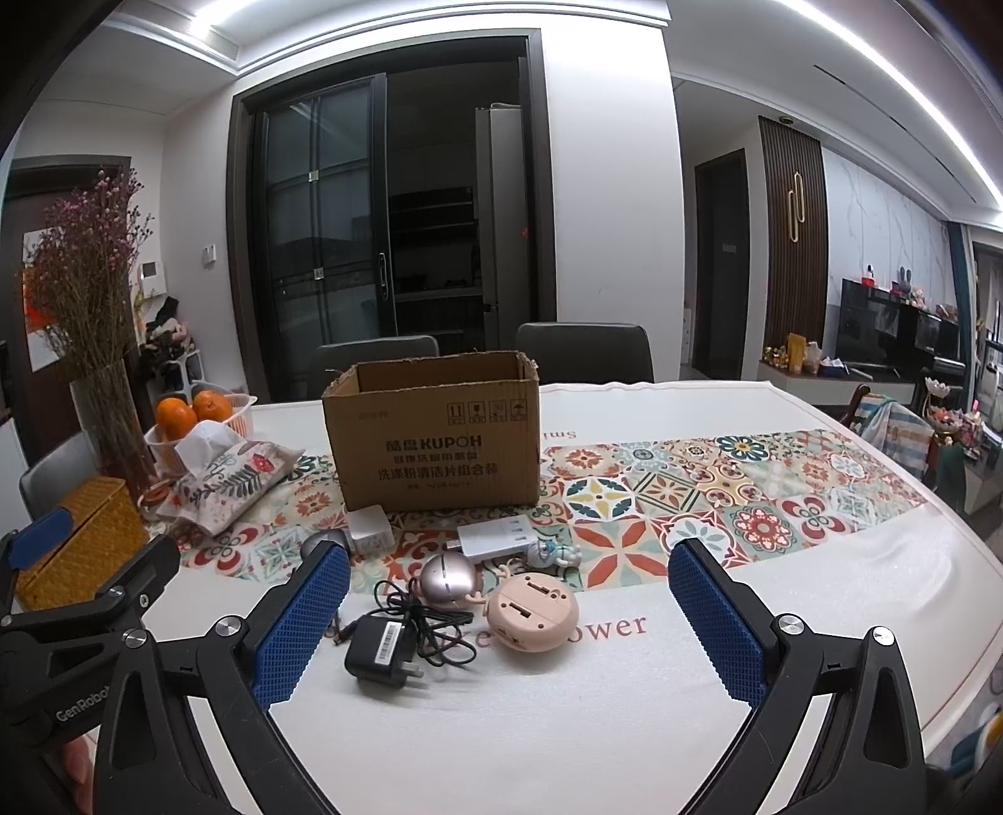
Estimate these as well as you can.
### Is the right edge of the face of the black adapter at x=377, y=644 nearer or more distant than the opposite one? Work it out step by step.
Normal (right, down, forward): x=-0.24, y=-0.84, z=-0.49
Result: Nearer.

